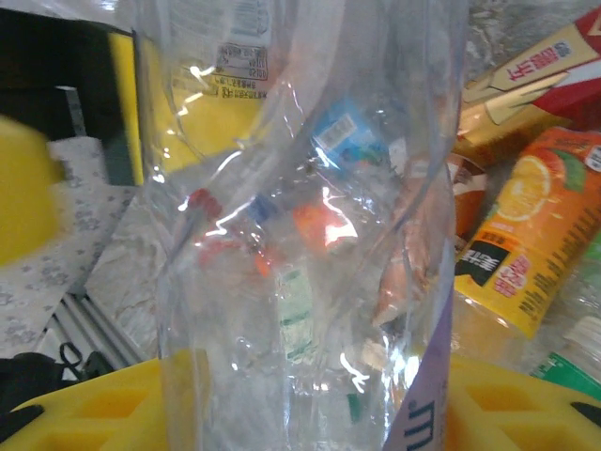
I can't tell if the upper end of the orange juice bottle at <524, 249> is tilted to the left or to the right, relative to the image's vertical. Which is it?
To the right
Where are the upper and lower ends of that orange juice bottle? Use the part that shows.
<578, 129> and <475, 359>
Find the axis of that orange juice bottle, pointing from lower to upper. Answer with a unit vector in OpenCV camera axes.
x=0.44, y=-0.89, z=0.07
